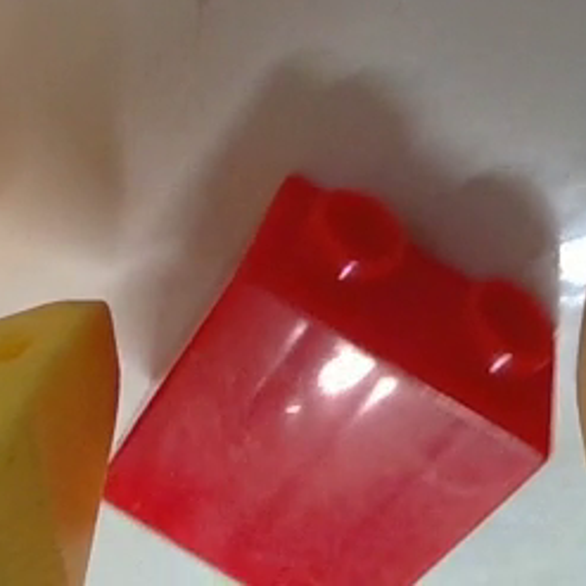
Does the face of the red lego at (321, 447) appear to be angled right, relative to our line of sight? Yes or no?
no
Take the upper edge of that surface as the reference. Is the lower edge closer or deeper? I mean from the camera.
deeper
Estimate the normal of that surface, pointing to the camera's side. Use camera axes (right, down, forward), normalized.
(-0.20, 0.61, -0.77)
